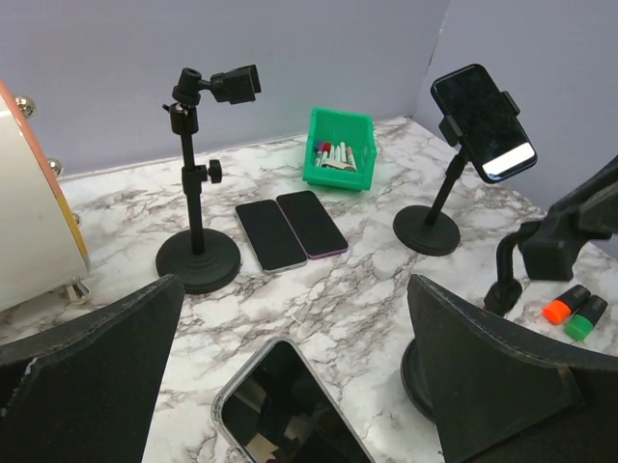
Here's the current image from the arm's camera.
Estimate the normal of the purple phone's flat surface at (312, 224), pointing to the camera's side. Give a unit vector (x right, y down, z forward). x=0.13, y=-0.72, z=-0.68
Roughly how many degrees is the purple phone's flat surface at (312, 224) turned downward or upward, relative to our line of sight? 48 degrees up
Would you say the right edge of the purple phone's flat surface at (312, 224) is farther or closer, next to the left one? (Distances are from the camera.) farther
